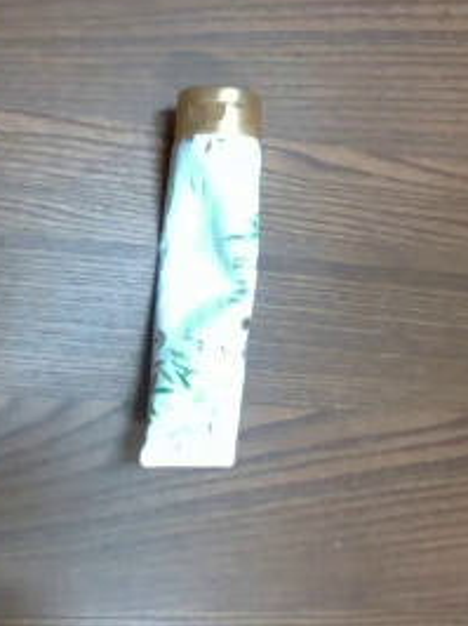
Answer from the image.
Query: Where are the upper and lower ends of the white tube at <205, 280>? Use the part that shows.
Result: <218, 86> and <192, 471>
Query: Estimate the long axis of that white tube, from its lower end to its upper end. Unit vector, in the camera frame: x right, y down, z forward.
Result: x=0.07, y=-1.00, z=0.06
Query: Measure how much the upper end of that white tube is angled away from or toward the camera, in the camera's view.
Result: Away from the camera by 6 degrees.
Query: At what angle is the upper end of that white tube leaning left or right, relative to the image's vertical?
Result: Right by 4 degrees.
